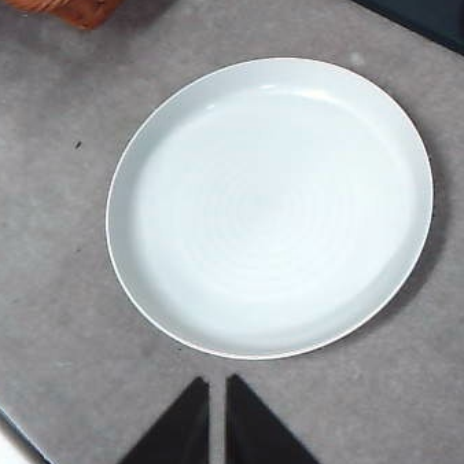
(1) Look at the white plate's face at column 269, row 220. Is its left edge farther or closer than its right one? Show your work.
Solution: Normal (right, down, forward): [-0.23, -0.36, -0.90]
Result: farther
